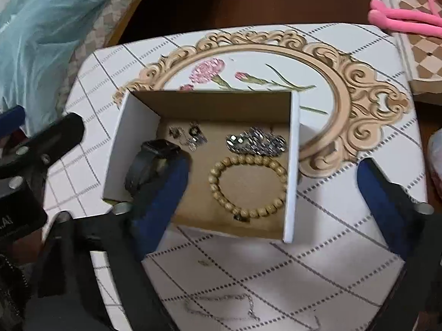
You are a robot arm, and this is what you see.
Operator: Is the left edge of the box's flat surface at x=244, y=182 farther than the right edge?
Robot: Yes.
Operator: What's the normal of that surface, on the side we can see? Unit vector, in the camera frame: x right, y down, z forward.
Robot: [-0.34, -0.17, -0.92]
